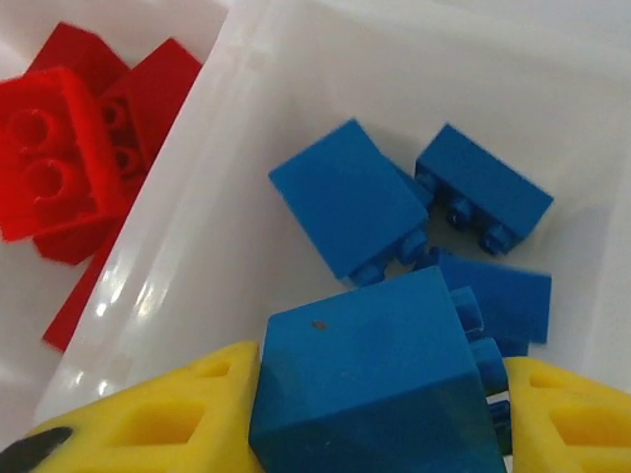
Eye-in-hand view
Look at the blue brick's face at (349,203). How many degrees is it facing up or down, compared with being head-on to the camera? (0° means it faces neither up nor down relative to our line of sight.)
Up by 17 deg
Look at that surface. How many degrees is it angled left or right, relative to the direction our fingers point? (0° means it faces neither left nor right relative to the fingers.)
Left by 3 deg
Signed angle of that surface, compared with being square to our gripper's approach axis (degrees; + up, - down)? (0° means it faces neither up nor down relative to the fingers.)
43
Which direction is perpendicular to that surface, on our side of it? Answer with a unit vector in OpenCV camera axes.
(-0.18, -0.22, -0.96)
